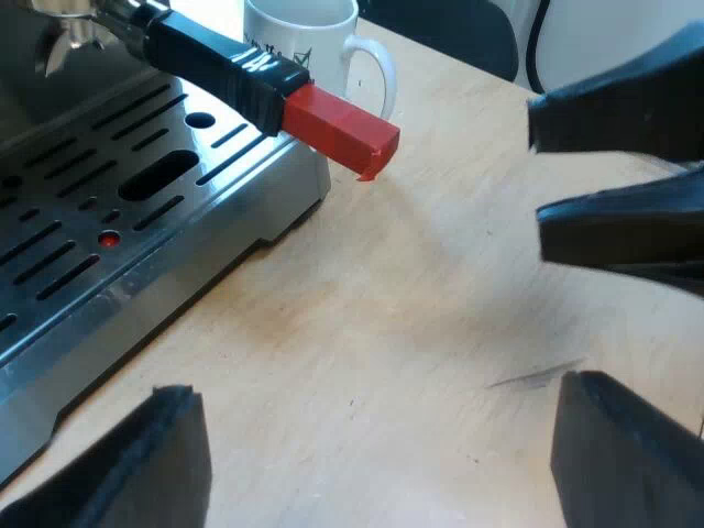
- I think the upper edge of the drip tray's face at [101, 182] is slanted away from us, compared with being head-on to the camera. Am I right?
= Yes
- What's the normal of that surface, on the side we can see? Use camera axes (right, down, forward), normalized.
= (0.15, -0.69, -0.71)
